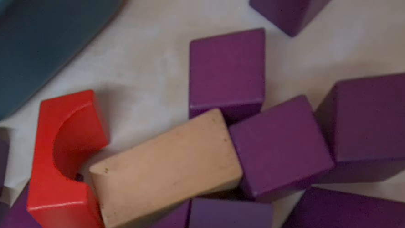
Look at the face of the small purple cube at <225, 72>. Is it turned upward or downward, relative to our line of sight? Up
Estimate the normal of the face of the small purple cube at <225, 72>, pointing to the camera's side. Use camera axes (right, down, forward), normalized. x=0.01, y=-0.45, z=-0.90
